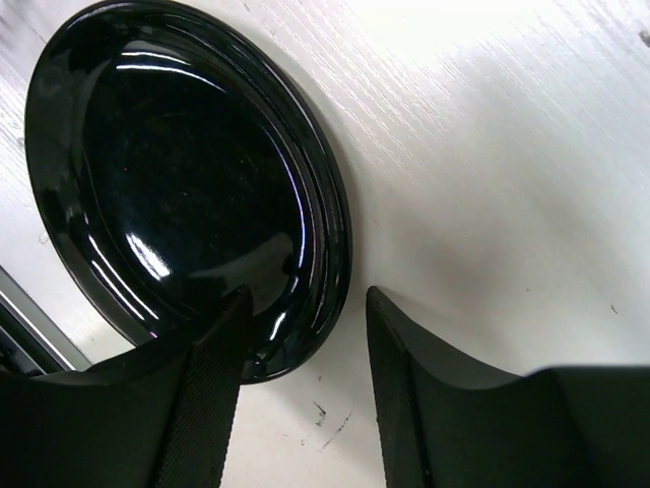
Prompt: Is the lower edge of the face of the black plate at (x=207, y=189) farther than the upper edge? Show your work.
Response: Normal (right, down, forward): (-0.38, 0.39, -0.84)
Result: Yep

